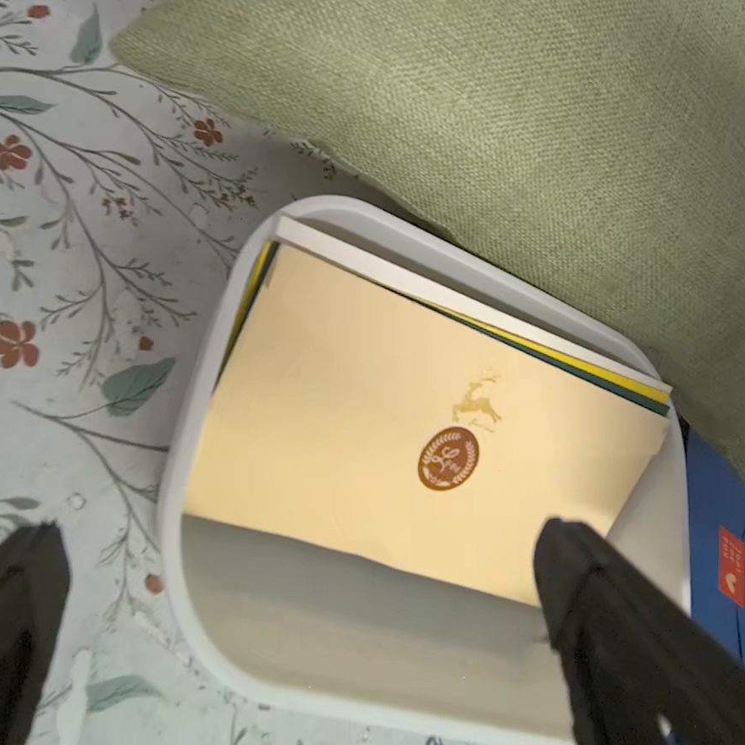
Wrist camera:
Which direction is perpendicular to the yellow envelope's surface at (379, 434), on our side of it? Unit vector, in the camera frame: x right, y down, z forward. x=0.30, y=0.43, z=-0.85
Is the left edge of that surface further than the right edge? No
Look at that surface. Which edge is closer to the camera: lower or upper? The upper edge
